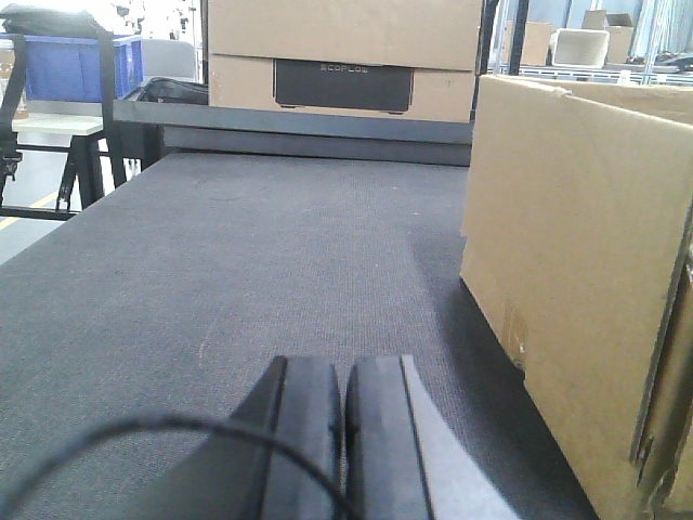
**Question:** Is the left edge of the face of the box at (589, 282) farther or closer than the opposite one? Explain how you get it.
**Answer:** Normal (right, down, forward): (-1.00, 0.02, -0.04)
Result: farther

